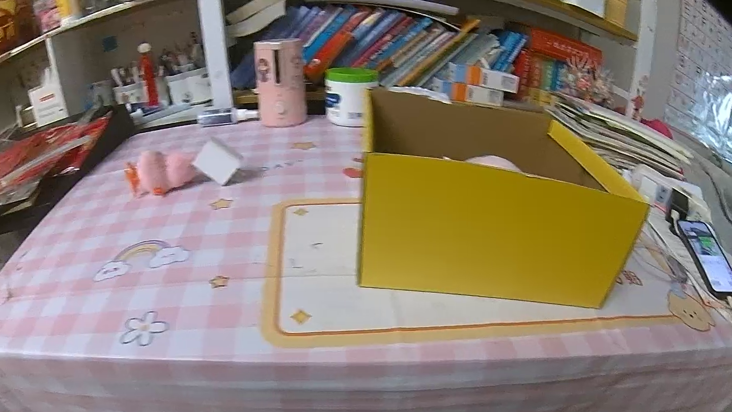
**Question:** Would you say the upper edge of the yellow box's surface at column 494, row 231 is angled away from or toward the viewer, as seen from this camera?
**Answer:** toward

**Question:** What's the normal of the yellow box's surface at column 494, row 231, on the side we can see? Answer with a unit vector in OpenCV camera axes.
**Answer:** x=-0.01, y=0.50, z=-0.86

